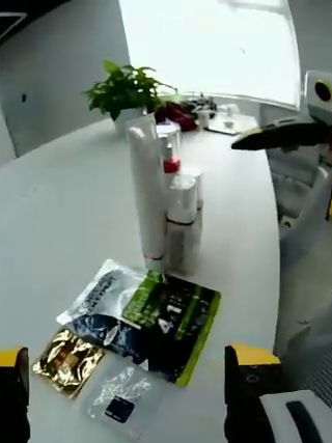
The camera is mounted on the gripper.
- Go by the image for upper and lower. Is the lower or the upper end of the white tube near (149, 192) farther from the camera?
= Lower.
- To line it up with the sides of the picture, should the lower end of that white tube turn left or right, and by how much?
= Turn it left by 6°.
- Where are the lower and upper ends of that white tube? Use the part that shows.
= (155, 270) and (140, 115)
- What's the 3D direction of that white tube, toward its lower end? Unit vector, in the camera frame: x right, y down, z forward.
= [0.03, 0.83, 0.56]
